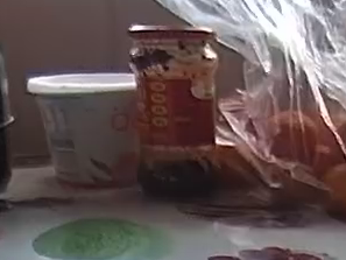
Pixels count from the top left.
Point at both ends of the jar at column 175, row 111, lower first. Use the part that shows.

column 174, row 197 and column 174, row 26

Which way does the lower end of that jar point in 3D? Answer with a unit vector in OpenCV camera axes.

(-0.03, 0.98, 0.17)

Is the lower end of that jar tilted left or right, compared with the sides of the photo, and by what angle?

0°

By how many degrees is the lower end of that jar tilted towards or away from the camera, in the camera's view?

8° away from the camera

